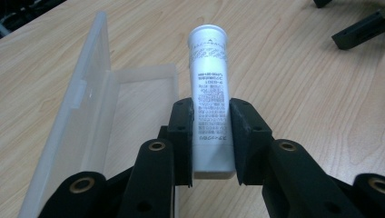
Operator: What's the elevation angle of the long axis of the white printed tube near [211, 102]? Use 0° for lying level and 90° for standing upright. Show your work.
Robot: Ends: upper [207, 24]; lower [215, 178]
Axis, lower to upper (right, down, forward): (-0.01, -0.92, 0.38)
Up: (-0.12, -0.53, -0.84)
Result: 10°.
